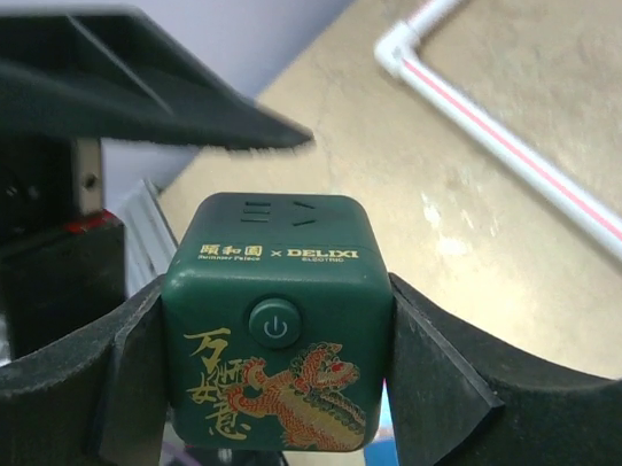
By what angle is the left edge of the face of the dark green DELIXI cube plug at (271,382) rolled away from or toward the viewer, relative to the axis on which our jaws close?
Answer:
2° away
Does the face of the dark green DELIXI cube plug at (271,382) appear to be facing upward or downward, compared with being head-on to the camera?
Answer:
down
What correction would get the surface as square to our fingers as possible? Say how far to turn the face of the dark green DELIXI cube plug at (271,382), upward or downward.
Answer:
turn it 31° down
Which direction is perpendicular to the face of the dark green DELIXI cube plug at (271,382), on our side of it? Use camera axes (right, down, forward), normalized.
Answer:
x=0.01, y=0.33, z=-0.94
